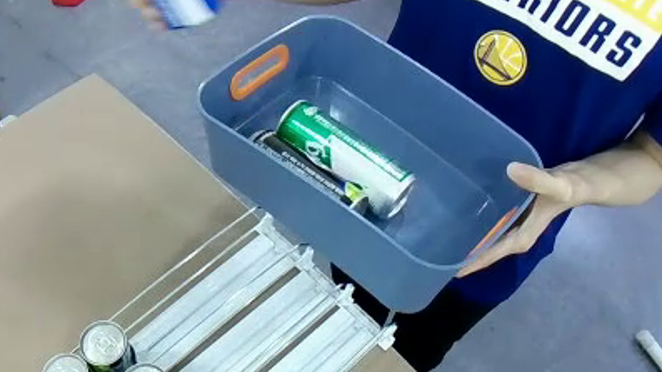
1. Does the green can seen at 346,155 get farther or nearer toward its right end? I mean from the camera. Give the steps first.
Ends: right 408,199; left 283,114
Axis, left to right (right, down, forward): (0.79, 0.57, -0.23)
Result: Nearer.
